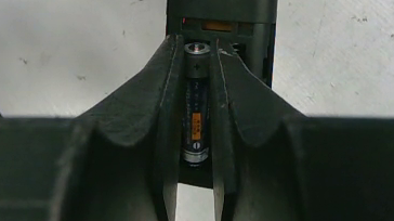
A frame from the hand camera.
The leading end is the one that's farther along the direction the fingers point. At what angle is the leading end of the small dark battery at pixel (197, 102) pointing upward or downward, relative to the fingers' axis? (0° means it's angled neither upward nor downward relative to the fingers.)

49 deg upward

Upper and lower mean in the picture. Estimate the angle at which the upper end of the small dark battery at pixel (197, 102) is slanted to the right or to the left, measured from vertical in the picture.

1 deg to the right

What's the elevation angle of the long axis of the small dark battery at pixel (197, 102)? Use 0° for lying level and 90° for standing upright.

34 deg

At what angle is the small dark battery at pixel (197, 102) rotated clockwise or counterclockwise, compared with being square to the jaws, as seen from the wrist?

1 deg clockwise

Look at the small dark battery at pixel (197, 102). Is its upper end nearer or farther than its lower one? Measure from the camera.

Nearer

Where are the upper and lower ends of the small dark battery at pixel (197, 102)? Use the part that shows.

(198, 42) and (195, 165)

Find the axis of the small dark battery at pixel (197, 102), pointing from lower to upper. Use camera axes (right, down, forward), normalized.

[0.02, -0.91, -0.41]

